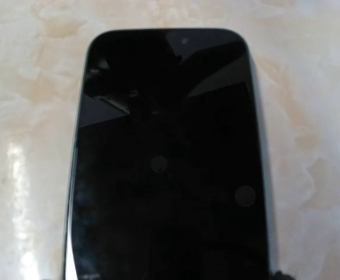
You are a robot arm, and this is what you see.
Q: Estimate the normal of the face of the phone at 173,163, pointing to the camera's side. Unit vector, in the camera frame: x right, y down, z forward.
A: [0.01, -0.32, -0.95]
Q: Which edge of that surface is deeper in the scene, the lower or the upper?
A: upper
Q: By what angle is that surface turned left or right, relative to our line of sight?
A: 1 degree right
